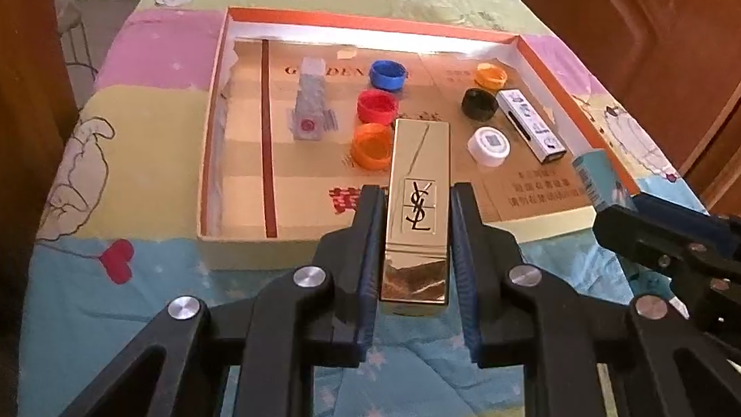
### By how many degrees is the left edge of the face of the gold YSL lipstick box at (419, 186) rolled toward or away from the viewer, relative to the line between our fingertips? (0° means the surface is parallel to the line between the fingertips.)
1° toward.

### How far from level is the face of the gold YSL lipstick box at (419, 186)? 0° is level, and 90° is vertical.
18°.

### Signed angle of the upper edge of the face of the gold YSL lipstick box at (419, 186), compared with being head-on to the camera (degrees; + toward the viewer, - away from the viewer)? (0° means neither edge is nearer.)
-30

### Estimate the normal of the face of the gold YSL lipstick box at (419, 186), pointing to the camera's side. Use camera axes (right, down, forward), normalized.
(-0.06, -0.45, -0.89)

